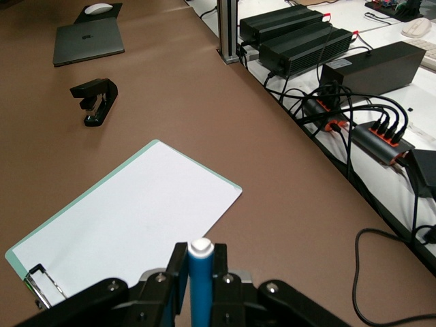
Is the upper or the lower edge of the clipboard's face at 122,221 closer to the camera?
the lower edge
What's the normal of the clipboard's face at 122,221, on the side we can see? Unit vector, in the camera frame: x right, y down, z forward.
(-0.05, -0.68, -0.74)
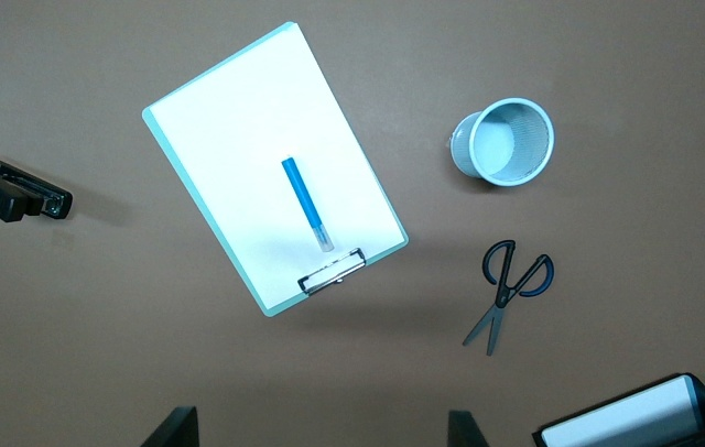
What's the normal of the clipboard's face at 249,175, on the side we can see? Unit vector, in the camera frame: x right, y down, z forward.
(-0.01, 0.11, -0.99)
